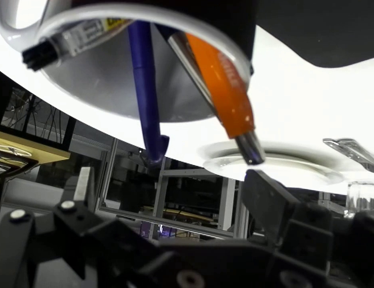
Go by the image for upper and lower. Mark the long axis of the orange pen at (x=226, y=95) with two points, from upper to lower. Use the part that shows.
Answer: (x=195, y=28) and (x=258, y=164)
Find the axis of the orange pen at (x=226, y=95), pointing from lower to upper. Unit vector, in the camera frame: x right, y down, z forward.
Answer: [-0.42, -0.87, -0.25]
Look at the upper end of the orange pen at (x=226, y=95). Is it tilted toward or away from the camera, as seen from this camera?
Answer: Toward the camera.
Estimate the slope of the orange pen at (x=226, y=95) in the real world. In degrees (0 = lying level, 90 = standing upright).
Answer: 46°.
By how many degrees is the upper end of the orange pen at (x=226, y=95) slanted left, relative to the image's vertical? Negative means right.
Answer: 25
